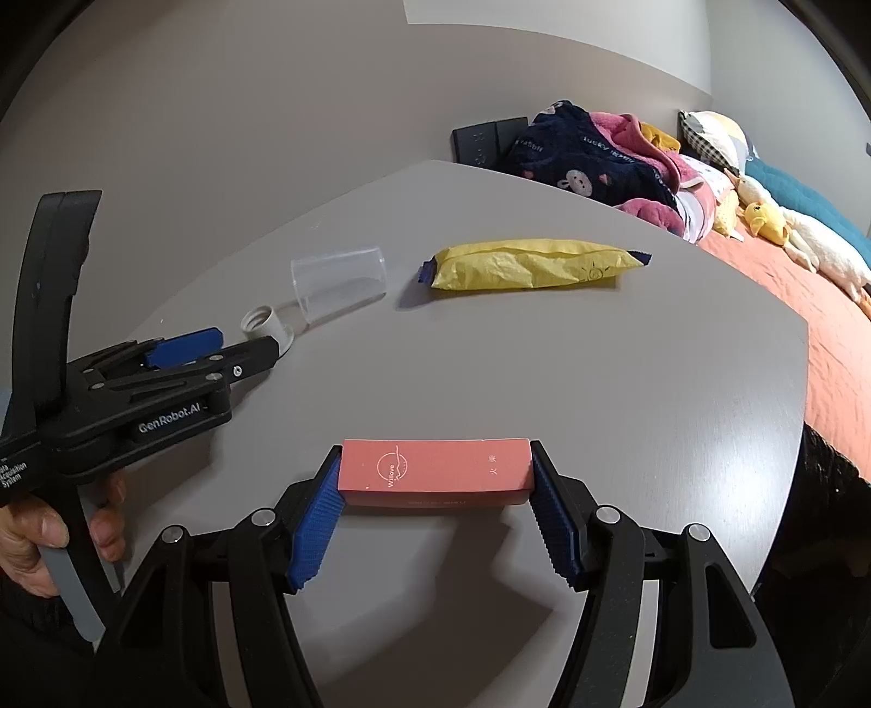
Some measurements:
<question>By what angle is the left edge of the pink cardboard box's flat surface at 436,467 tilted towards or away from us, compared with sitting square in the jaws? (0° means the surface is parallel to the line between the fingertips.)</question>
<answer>2 degrees away from us.</answer>
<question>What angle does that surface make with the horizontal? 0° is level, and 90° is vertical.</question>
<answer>8 degrees.</answer>
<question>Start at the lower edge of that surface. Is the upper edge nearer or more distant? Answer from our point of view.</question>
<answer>More distant.</answer>
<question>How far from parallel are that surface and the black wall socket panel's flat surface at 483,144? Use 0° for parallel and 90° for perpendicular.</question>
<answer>80 degrees.</answer>
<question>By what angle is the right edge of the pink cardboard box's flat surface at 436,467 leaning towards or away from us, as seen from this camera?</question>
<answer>1 degree towards us.</answer>
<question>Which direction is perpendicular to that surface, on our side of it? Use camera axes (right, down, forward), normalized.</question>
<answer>(-0.02, -0.63, -0.78)</answer>
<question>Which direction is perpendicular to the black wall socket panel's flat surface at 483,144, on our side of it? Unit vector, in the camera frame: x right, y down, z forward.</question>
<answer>(0.57, 0.50, -0.65)</answer>
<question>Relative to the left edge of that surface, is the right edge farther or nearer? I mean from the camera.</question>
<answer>Farther.</answer>
